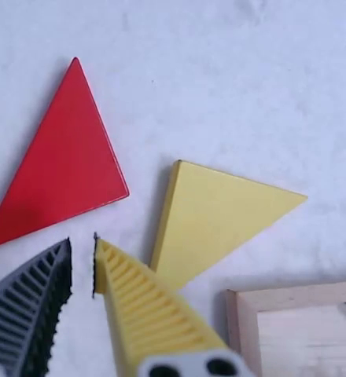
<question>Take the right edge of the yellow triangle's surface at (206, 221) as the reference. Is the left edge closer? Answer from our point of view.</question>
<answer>Yes.</answer>
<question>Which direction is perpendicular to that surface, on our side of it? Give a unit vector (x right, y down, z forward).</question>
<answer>[0.38, -0.10, -0.92]</answer>
